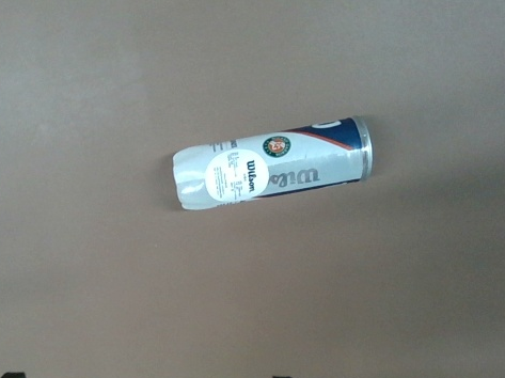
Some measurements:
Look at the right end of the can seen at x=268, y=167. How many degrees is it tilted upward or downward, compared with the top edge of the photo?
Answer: Up by 13°
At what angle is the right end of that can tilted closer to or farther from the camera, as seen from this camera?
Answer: Farther by 6°
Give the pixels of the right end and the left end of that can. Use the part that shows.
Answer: x=371, y=144 and x=176, y=188
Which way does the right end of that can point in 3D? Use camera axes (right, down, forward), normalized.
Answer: x=0.98, y=-0.20, z=0.06
